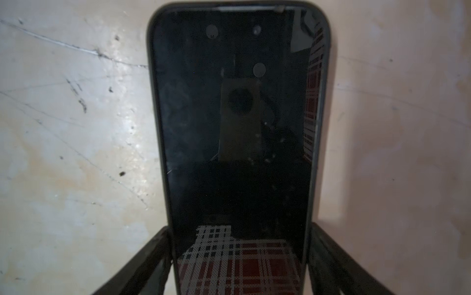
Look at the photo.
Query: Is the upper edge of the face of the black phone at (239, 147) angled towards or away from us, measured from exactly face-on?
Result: towards
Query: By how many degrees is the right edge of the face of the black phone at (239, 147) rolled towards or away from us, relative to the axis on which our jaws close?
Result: 0 degrees
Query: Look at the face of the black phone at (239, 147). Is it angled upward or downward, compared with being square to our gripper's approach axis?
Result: up
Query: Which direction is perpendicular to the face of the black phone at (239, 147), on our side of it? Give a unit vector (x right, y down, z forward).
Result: (-0.01, 0.22, -0.98)
